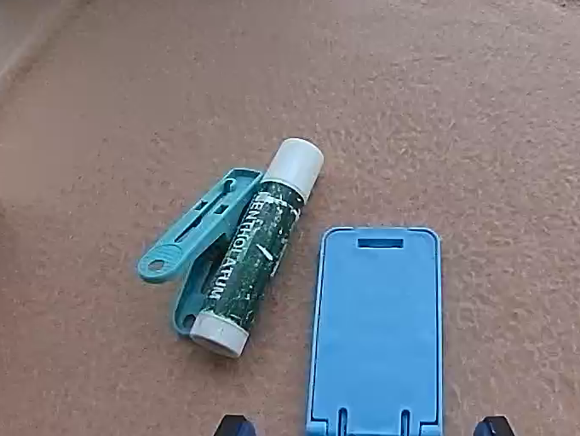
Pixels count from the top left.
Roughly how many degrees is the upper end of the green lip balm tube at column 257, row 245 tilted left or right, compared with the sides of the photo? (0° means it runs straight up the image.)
24° right.
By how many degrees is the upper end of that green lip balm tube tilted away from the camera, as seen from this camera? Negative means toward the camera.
24
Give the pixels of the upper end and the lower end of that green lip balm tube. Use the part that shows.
column 306, row 140 and column 213, row 351
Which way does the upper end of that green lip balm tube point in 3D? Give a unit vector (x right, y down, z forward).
x=0.35, y=-0.82, z=0.45
